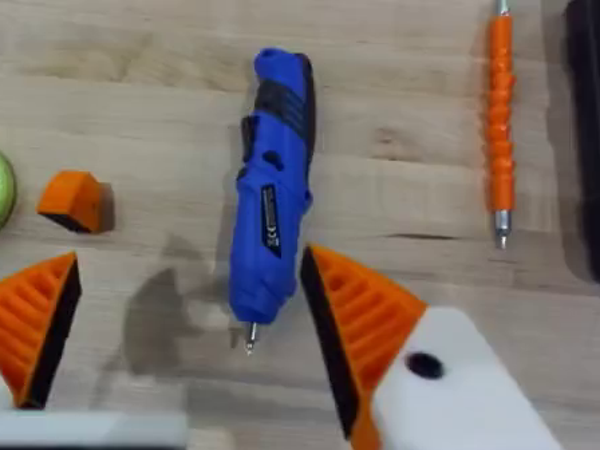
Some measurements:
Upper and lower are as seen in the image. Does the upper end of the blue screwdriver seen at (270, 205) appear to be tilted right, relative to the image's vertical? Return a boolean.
True
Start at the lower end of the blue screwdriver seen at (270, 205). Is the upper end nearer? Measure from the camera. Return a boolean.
False
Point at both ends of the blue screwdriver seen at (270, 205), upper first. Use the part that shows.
(293, 49) and (249, 354)
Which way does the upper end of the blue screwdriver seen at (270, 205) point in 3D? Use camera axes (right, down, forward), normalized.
[0.12, -0.96, 0.24]
